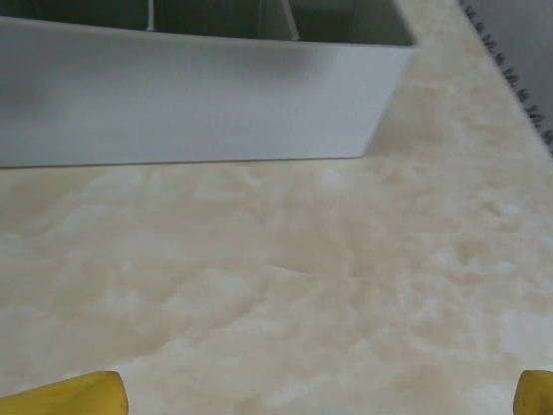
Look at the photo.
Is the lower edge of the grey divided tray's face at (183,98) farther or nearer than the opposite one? farther
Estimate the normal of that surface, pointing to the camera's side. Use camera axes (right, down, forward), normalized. x=0.16, y=0.82, z=-0.55
